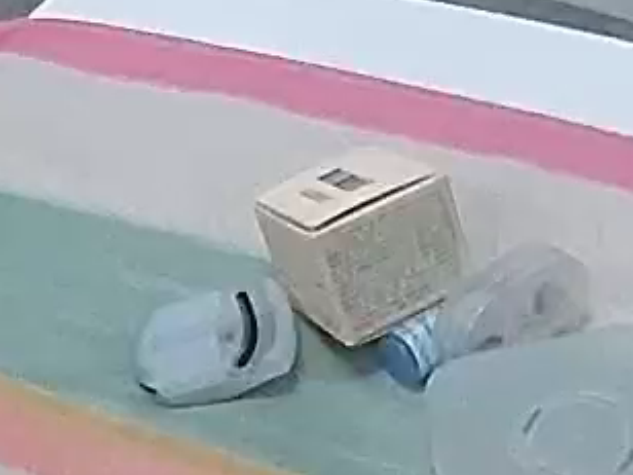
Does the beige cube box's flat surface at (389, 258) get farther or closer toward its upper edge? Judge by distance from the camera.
closer
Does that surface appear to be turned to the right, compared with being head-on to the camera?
yep
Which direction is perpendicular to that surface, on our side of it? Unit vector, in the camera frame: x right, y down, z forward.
x=0.40, y=0.26, z=-0.88
